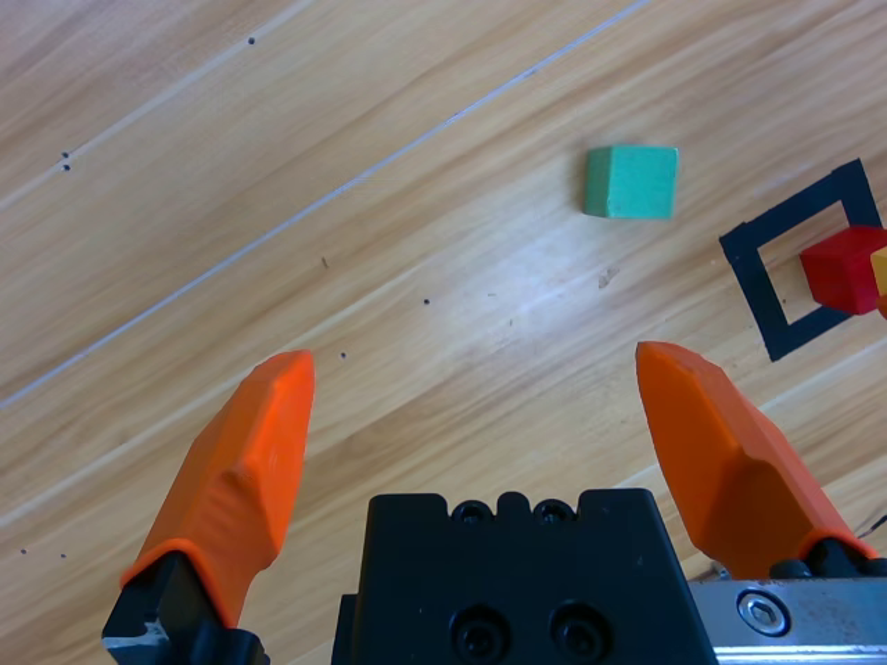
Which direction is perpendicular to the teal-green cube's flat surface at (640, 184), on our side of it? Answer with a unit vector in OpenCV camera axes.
(0.06, 0.25, -0.97)
